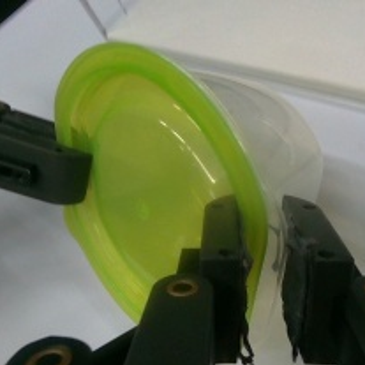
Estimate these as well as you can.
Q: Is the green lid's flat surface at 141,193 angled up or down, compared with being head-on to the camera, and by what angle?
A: 12° down
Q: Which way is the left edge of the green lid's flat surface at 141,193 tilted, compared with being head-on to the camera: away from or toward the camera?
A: away
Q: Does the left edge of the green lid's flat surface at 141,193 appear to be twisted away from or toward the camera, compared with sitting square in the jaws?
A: away
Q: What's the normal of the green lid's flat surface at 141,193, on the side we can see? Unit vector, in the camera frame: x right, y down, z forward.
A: (-0.48, 0.15, -0.86)
